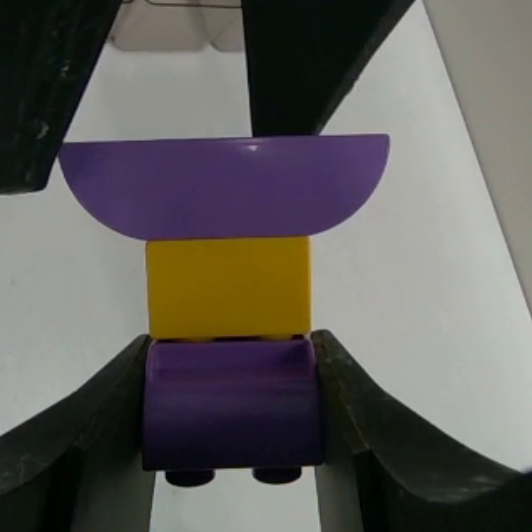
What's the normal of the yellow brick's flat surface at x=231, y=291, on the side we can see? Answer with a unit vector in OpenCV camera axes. x=0.06, y=0.11, z=-0.99
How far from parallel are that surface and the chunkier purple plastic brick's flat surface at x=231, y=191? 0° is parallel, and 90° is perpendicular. 1 degree
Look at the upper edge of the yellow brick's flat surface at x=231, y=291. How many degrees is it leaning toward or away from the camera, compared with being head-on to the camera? Toward the camera by 9 degrees
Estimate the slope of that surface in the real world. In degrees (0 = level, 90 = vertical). 33 degrees
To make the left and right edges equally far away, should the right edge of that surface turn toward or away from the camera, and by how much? 0 degrees
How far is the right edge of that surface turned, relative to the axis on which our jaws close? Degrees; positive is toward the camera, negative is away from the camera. -3
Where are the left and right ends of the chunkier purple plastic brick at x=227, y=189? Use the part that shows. x=61, y=193 and x=389, y=185
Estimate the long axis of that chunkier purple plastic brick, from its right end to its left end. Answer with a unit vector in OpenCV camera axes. x=-1.00, y=0.03, z=-0.06
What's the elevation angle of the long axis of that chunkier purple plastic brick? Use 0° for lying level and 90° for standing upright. 27 degrees
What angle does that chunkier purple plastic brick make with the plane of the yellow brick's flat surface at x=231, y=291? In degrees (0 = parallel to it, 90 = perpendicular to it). 0 degrees
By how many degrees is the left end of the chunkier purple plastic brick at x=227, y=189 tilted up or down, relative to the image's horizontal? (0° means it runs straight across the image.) Down by 1 degree
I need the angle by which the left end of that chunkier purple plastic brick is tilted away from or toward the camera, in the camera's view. 0 degrees
